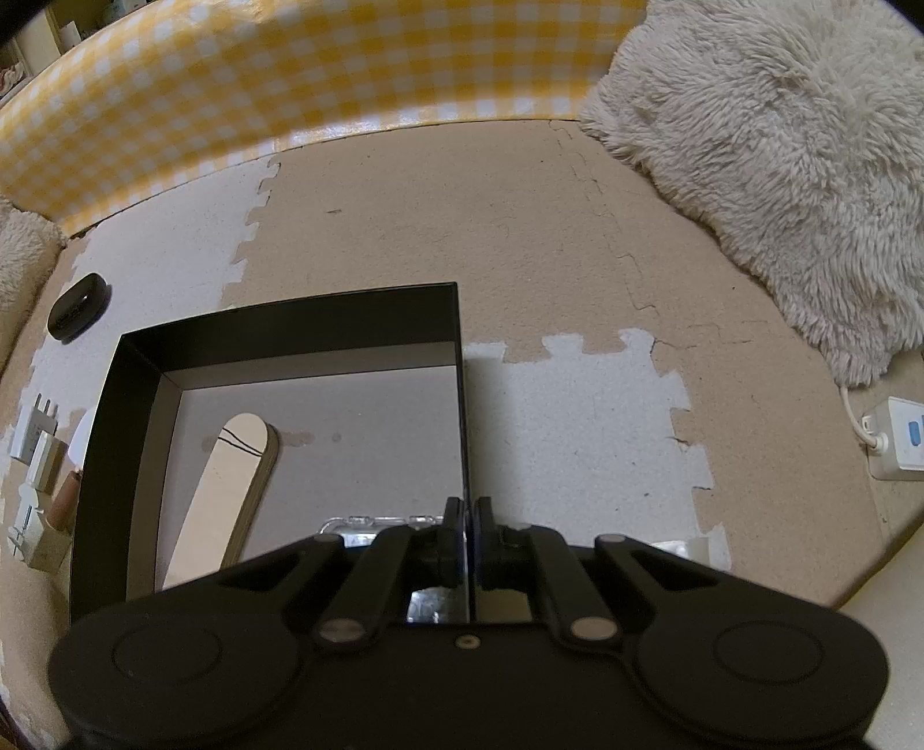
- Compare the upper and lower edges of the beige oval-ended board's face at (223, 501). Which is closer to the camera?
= Lower.
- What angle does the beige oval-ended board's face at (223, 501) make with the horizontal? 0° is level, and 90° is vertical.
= 1 degree.
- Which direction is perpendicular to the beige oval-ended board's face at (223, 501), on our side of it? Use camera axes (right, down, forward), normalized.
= [-0.04, -0.49, -0.87]
